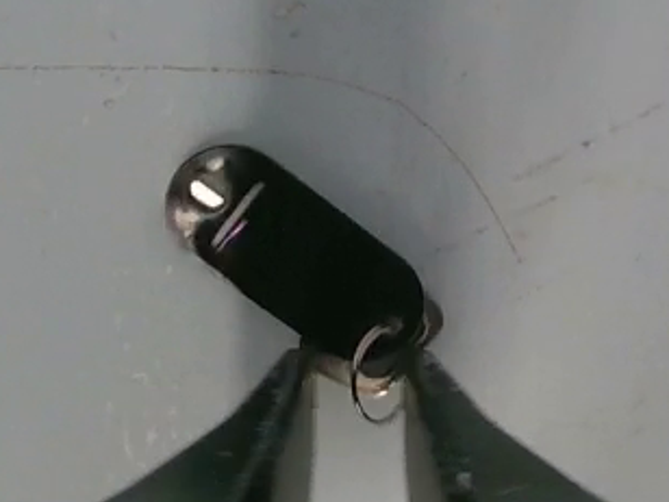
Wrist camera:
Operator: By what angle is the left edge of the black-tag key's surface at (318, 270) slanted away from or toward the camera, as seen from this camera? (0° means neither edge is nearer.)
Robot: 1 degree toward the camera.
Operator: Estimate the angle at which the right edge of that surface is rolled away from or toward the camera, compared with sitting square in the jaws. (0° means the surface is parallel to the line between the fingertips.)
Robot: 4 degrees away from the camera.
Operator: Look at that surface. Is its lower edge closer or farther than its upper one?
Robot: Farther.
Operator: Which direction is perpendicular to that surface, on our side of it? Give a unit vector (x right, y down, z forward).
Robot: [0.03, 0.28, -0.96]
